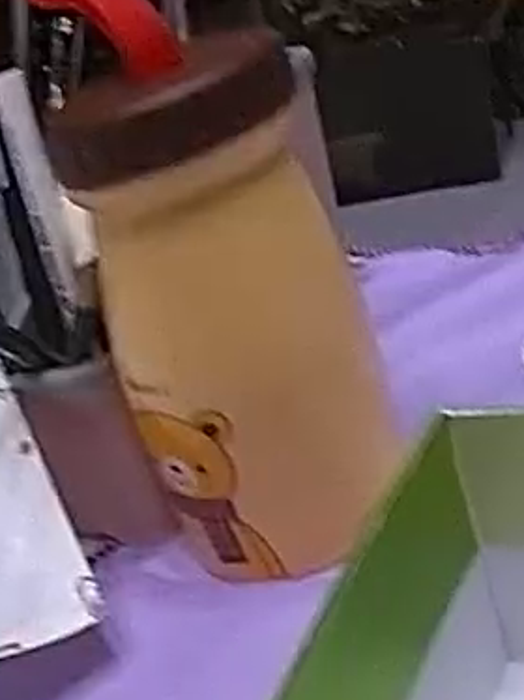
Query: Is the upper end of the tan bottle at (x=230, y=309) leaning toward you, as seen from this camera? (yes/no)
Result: yes
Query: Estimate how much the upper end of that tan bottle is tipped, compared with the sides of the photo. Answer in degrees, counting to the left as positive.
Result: 17
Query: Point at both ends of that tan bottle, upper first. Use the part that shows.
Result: (x=159, y=50) and (x=317, y=568)
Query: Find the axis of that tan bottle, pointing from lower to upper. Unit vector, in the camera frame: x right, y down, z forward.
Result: (-0.30, -0.88, -0.36)
